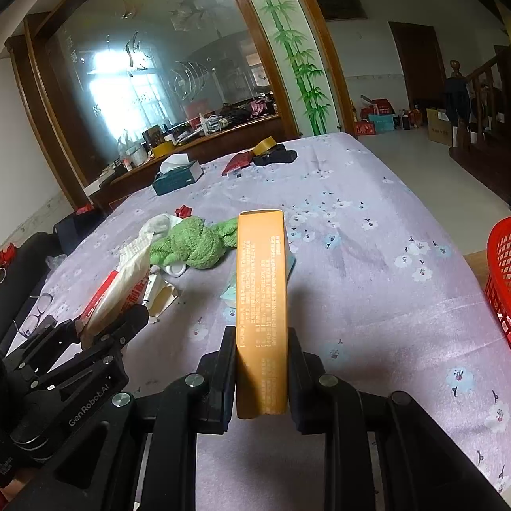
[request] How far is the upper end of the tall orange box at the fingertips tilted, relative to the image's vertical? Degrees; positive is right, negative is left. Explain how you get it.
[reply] Ends: upper (261, 210); lower (261, 418)
Result: 0
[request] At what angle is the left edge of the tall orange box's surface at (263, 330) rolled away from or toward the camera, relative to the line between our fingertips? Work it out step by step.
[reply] Normal (right, down, forward): x=-0.16, y=-0.41, z=-0.90
Line between the fingertips: x=1.00, y=0.00, z=0.00
Result: 9 degrees away from the camera.
